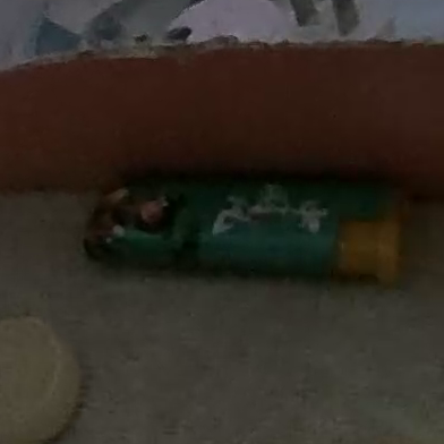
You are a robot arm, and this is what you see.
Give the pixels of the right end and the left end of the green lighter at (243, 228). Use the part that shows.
(401, 231) and (84, 228)
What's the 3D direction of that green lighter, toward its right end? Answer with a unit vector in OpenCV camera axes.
x=0.90, y=0.01, z=-0.43
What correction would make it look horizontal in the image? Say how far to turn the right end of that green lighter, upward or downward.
turn it up by 1 degree
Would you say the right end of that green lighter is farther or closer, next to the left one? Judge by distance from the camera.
closer
